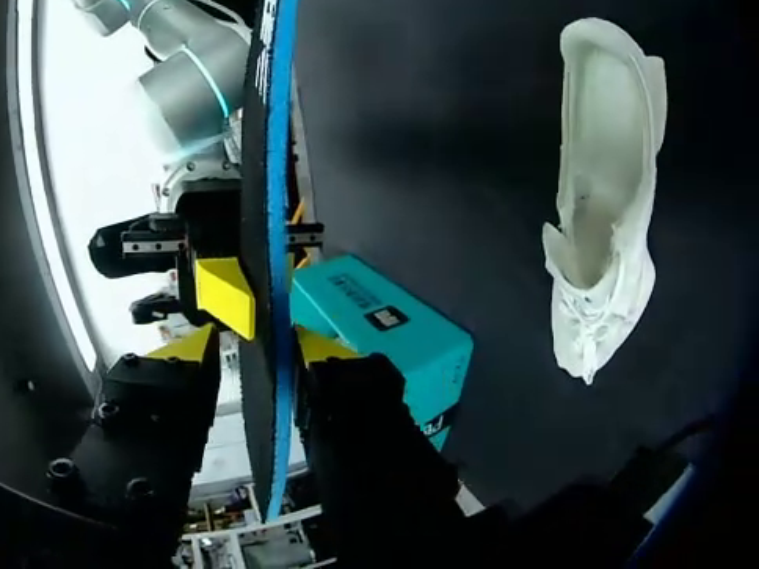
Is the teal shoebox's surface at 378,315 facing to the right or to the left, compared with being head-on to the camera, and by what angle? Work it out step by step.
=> Normal (right, down, forward): x=-0.01, y=-0.89, z=-0.46
Result: 0°
